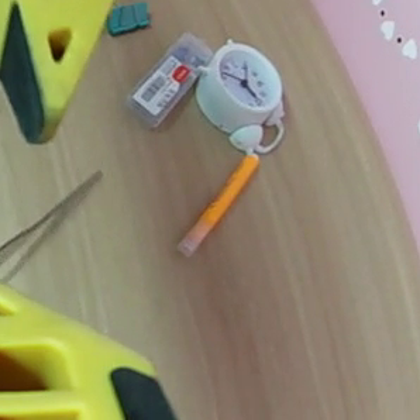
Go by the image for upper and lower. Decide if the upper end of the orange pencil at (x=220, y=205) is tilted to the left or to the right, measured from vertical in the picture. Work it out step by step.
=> Ends: upper (x=256, y=154); lower (x=182, y=253)
Result: To the right.
